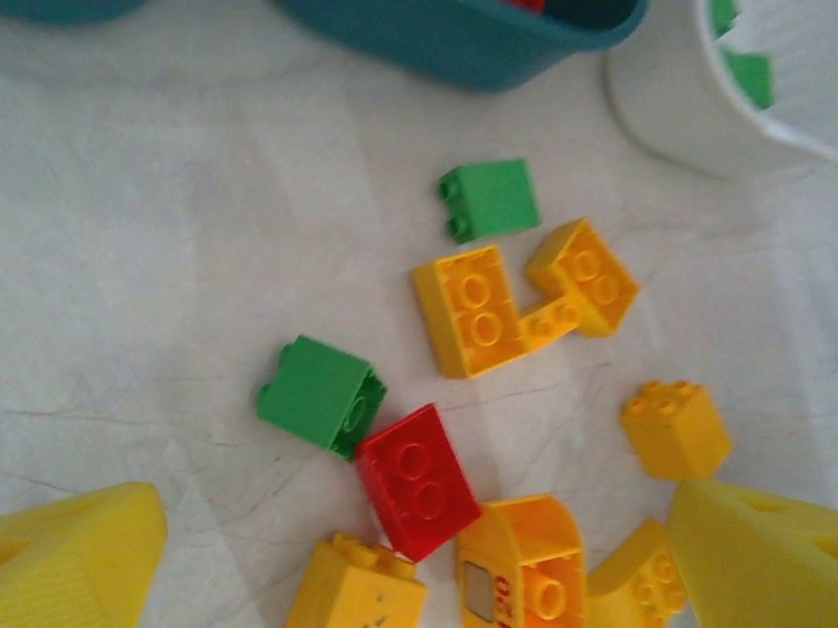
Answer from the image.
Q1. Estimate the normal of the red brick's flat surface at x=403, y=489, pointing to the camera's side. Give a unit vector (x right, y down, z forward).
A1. [0.39, -0.13, -0.91]

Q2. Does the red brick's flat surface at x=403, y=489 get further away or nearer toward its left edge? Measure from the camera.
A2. Nearer.

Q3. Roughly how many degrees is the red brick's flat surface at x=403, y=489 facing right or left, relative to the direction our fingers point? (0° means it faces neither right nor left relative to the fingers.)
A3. 26° right.

